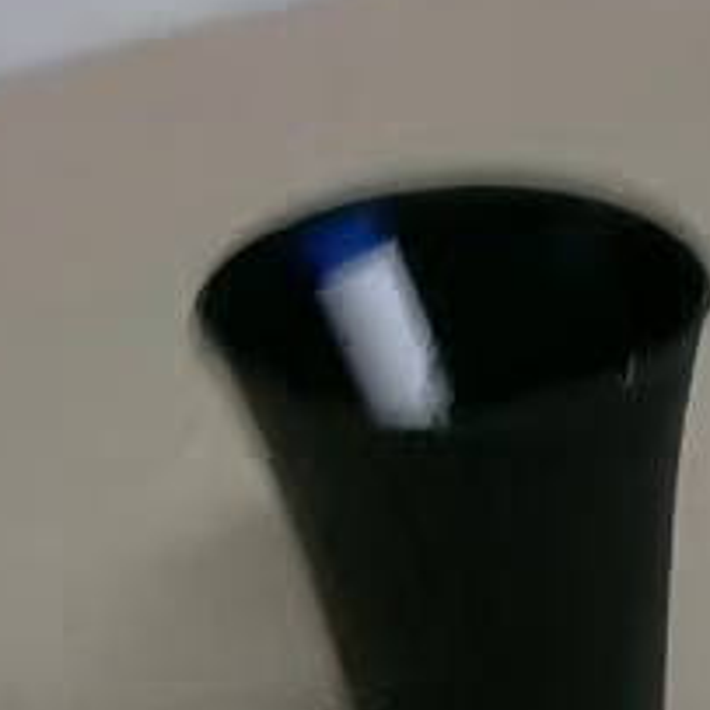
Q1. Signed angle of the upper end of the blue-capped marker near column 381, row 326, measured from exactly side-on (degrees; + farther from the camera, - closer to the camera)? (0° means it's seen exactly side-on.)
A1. -3

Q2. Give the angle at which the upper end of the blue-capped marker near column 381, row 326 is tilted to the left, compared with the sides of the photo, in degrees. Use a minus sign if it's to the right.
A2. 21

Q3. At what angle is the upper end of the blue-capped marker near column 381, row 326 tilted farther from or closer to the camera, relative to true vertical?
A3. 27° farther.

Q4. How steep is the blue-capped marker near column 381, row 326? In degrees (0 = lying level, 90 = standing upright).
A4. 60°.

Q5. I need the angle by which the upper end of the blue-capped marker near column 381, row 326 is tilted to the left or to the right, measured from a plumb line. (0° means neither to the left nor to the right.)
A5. 15° left.

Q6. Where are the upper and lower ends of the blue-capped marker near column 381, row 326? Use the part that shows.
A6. column 339, row 216 and column 422, row 430

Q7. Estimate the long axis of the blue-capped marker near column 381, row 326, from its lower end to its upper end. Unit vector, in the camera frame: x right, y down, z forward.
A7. (-0.35, -0.94, -0.06)

